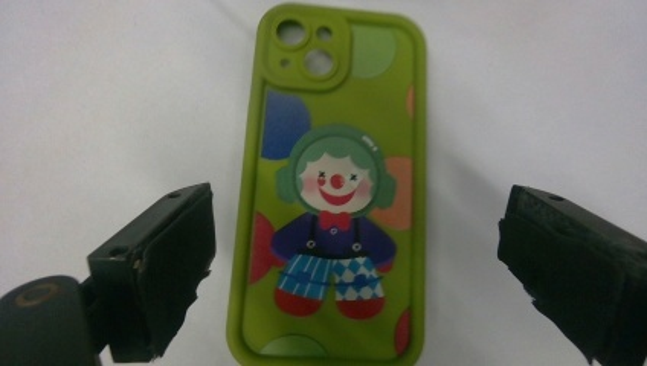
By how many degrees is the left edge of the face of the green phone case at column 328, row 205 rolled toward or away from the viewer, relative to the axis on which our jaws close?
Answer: 4° toward the viewer
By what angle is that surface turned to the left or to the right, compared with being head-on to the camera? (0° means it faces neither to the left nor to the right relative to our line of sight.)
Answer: 5° to the right
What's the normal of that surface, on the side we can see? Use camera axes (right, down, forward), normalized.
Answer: (0.08, -0.16, -0.98)
